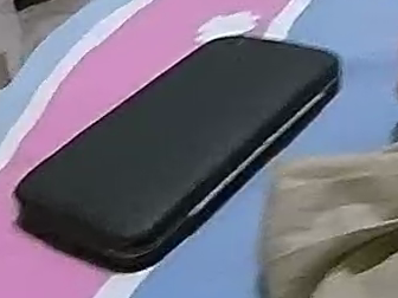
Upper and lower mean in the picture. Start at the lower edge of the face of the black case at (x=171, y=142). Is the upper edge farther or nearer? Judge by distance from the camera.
farther
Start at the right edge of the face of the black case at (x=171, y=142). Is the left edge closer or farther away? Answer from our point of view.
farther away
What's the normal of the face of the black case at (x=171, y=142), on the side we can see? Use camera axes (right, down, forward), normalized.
[-0.17, -0.82, -0.54]
